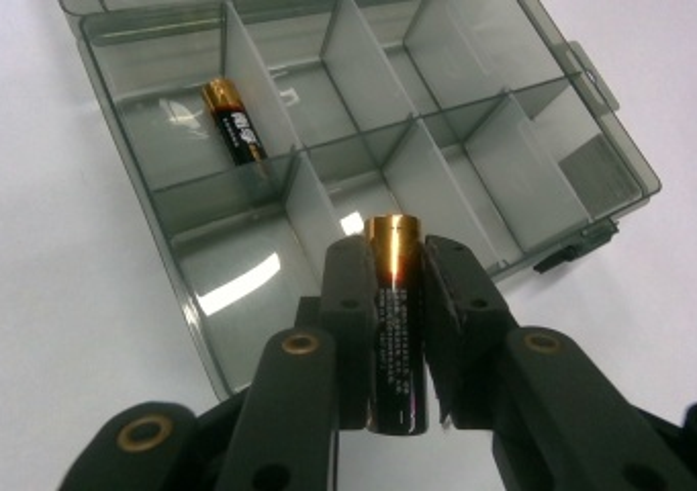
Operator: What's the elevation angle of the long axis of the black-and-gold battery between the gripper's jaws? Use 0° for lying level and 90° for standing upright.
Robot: 6 degrees
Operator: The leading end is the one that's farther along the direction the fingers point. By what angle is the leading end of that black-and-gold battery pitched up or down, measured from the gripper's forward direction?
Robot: 59 degrees up
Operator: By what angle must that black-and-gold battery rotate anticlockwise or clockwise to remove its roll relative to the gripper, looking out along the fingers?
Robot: turn it 2 degrees anticlockwise
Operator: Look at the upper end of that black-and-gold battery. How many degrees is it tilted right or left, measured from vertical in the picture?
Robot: 0 degrees
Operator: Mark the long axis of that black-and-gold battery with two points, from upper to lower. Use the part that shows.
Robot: <399, 215> and <399, 435>
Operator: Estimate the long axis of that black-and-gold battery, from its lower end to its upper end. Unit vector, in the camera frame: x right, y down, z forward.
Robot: (0.03, -0.97, 0.24)
